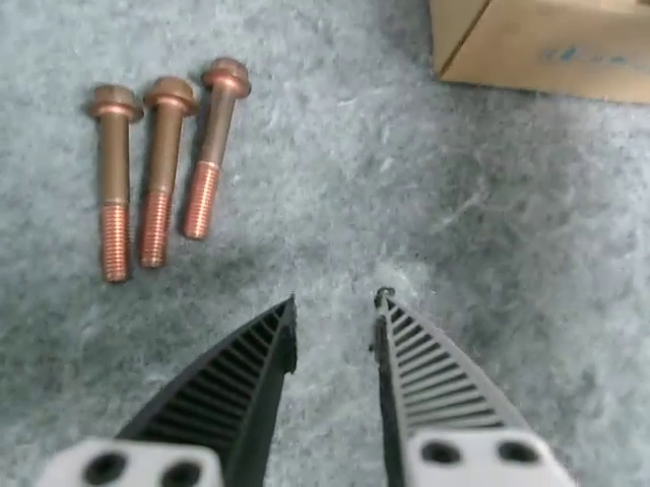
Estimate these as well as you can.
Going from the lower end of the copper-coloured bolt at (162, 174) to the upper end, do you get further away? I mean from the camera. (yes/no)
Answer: yes
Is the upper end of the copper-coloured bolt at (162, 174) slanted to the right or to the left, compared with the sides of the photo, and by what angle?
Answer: to the right by 8°
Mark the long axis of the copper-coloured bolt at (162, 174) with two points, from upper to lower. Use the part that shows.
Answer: (175, 77) and (149, 267)
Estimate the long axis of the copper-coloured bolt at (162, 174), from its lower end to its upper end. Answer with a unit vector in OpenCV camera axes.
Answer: x=0.05, y=-0.97, z=0.22
